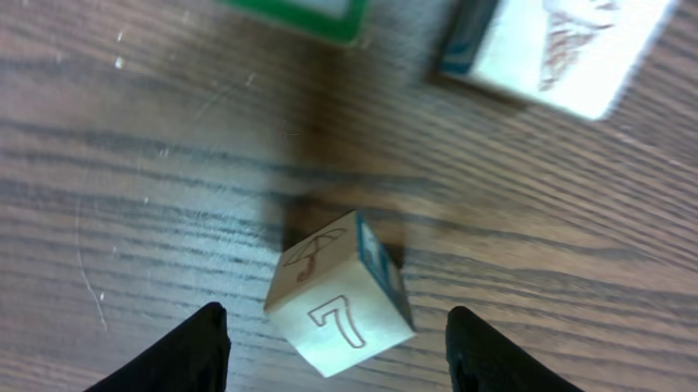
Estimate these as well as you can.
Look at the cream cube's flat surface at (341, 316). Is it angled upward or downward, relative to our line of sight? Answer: Down.
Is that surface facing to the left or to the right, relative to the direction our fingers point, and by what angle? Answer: 0 degrees.
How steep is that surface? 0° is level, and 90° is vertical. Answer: 3 degrees.
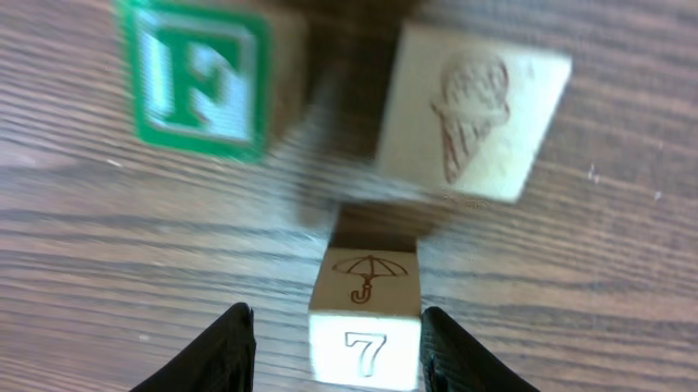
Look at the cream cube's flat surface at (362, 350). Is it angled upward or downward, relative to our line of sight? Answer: Down.
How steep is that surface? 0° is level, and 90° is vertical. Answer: 4 degrees.
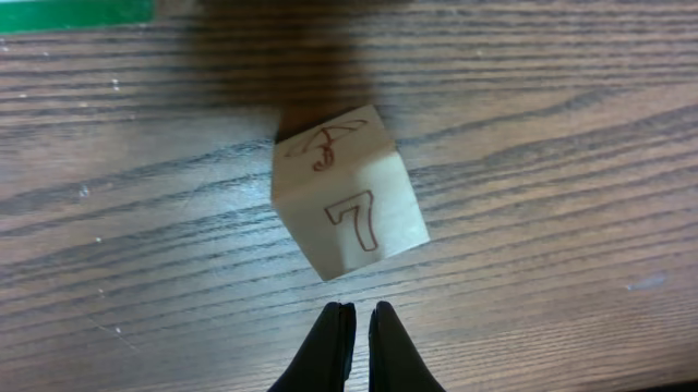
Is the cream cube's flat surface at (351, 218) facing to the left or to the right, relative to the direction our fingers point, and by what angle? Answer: 8 degrees right.
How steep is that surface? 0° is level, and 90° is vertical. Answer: 6 degrees.
